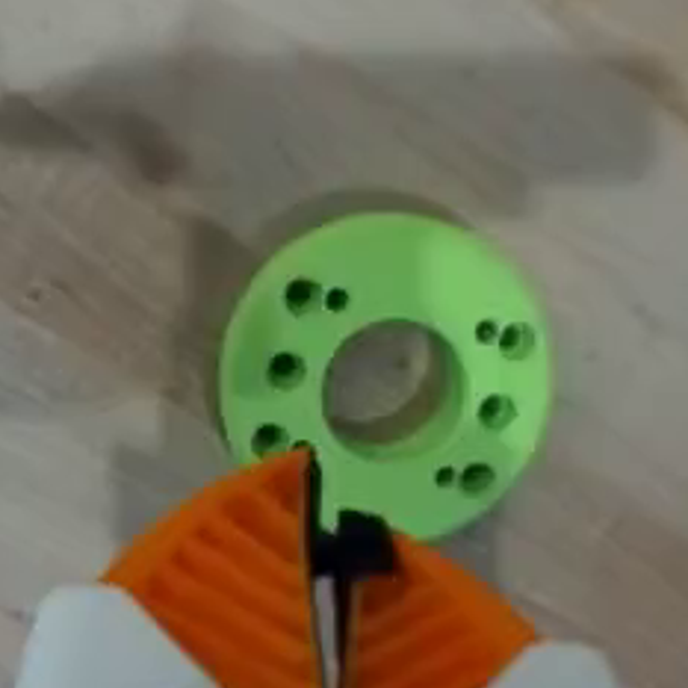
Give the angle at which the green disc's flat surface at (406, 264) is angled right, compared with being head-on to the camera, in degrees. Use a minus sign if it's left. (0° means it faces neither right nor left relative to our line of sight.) 12
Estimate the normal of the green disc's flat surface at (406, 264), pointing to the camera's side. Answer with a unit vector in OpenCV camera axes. [0.16, 0.19, -0.97]
